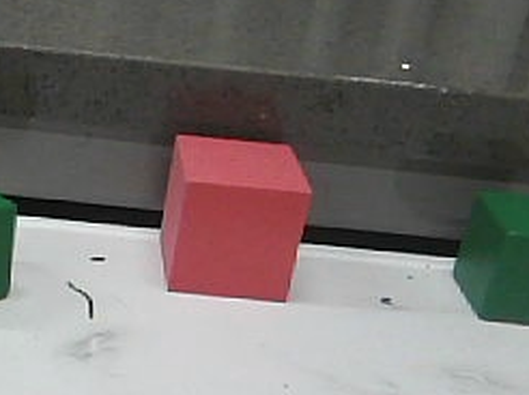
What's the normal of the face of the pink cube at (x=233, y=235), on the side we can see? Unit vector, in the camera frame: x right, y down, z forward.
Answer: x=0.13, y=0.42, z=-0.90
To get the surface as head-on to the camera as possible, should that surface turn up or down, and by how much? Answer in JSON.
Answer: {"turn": "up", "degrees": 27}
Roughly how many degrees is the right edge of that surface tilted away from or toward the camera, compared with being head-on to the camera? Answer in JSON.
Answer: {"direction": "away", "degrees": 6}
